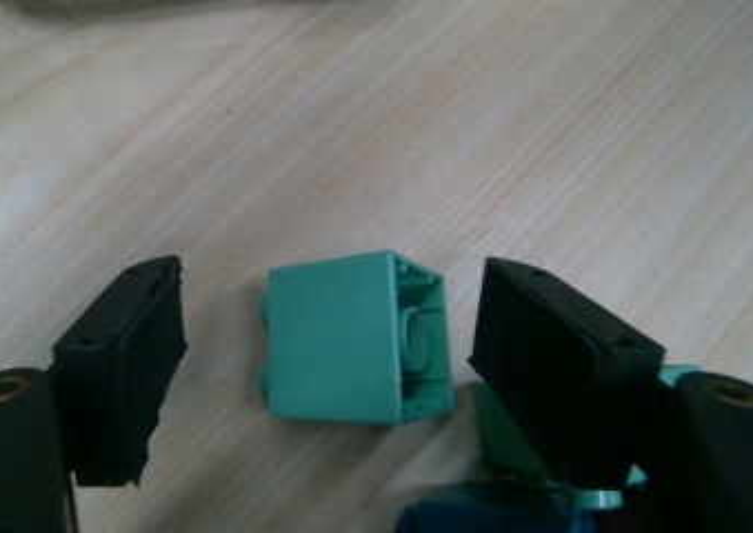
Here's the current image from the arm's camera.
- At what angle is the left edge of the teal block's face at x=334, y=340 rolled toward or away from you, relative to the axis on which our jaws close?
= 30° away
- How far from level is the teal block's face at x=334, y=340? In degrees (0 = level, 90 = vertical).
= 38°
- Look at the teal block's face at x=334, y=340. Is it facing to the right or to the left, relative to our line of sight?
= Left
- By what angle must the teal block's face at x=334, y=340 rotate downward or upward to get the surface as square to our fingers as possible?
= Turn it 23° down
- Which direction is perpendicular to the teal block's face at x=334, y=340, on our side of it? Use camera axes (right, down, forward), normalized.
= (-0.34, -0.08, -0.94)
